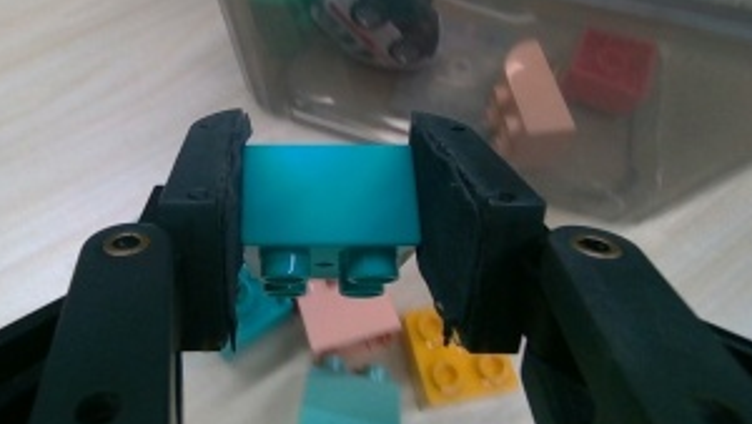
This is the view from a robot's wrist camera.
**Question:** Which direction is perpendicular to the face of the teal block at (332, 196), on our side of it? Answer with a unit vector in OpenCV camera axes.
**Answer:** [0.20, -0.34, -0.92]

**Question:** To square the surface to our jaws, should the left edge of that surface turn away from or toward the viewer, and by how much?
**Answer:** turn it away from the viewer by 3 degrees

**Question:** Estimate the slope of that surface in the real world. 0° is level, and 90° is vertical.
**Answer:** 8 degrees

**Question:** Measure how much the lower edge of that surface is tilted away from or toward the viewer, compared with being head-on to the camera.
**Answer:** toward by 21 degrees

